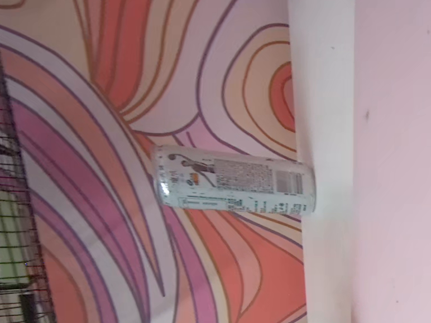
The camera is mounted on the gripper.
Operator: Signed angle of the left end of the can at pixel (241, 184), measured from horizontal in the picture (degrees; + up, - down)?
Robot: 7
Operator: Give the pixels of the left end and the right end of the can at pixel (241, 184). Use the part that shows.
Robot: (154, 173) and (314, 192)
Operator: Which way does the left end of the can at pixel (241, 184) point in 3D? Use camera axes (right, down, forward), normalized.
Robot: x=-1.00, y=-0.04, z=0.01
